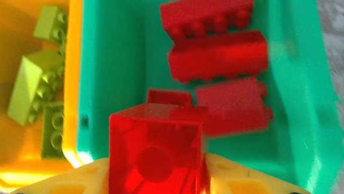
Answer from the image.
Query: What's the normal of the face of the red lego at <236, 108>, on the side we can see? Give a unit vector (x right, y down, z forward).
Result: (-0.26, -0.08, -0.96)
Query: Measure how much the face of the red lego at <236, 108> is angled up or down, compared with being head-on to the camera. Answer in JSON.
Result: {"direction": "up", "degrees": 2}
